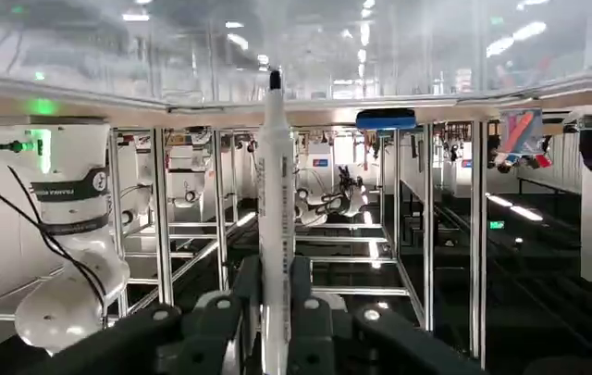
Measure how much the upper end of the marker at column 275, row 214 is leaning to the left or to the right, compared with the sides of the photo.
0°
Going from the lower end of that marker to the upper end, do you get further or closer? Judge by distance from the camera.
Closer
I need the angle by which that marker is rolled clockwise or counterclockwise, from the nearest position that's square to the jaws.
0°
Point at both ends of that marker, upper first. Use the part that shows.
column 274, row 70 and column 277, row 374
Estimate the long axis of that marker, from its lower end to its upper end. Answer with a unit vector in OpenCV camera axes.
(0.00, -0.98, -0.20)
